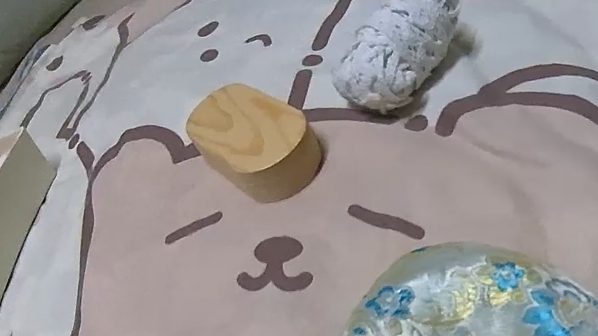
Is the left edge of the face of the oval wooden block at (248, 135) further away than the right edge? Yep.
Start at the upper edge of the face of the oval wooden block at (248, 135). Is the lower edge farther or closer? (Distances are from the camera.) Closer.
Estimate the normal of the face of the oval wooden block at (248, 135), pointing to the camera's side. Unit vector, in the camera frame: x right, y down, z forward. (-0.39, -0.62, -0.68)
